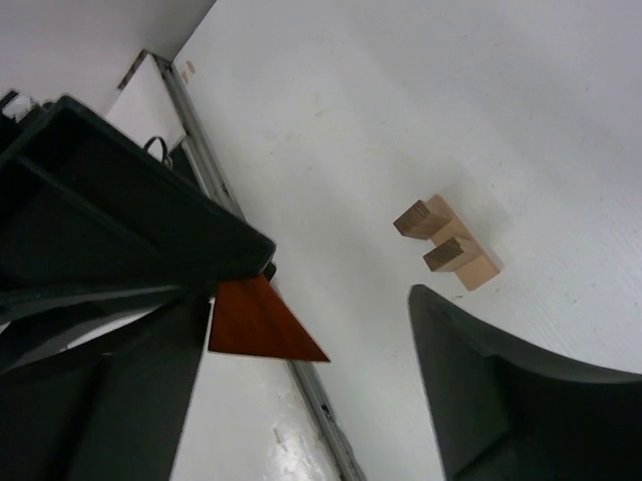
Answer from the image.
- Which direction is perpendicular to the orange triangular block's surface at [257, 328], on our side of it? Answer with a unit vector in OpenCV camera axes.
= x=0.17, y=-0.18, z=-0.97
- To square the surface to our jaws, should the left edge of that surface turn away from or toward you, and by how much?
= turn it 11 deg away from me
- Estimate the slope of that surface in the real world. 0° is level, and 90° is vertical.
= 44 deg
